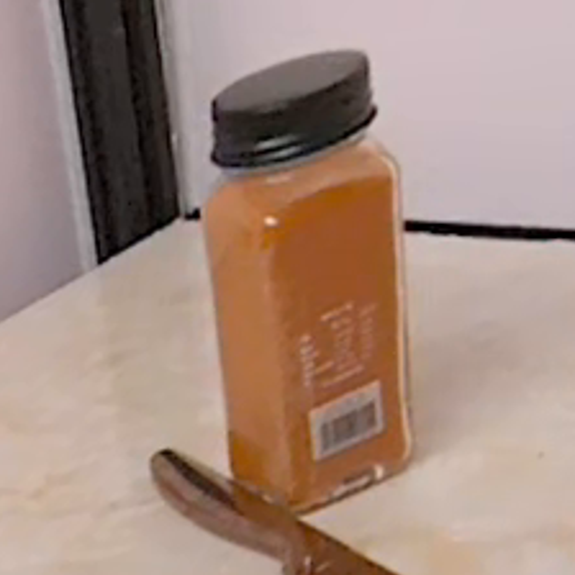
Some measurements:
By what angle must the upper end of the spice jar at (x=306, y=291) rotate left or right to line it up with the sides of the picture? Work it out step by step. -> Ends: upper (x=292, y=59); lower (x=319, y=504)
Result: Turn it right by 3°.
